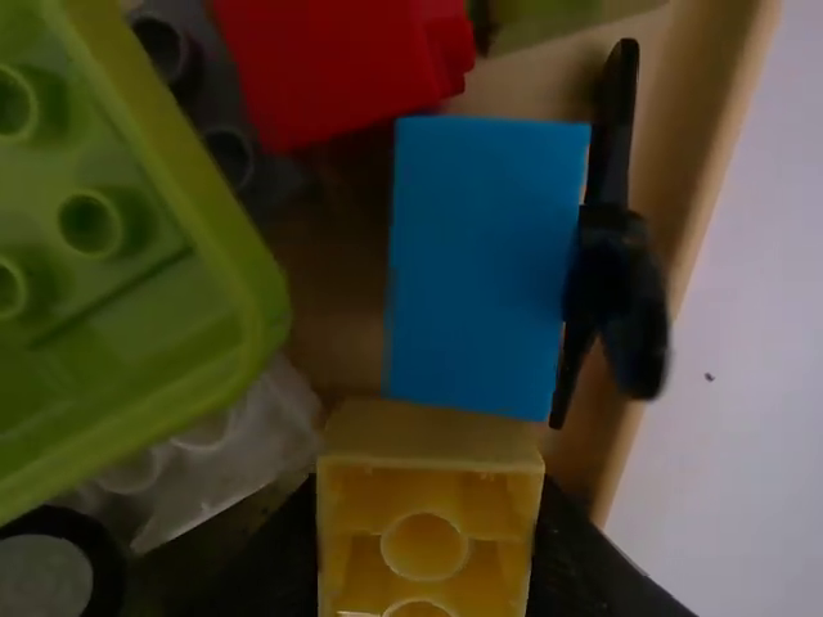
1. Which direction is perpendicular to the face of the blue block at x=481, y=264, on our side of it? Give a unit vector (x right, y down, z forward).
(-0.18, 0.24, -0.95)
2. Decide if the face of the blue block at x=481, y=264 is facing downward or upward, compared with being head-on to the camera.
downward
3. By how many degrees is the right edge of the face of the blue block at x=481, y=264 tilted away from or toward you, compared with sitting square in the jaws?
9 degrees toward me
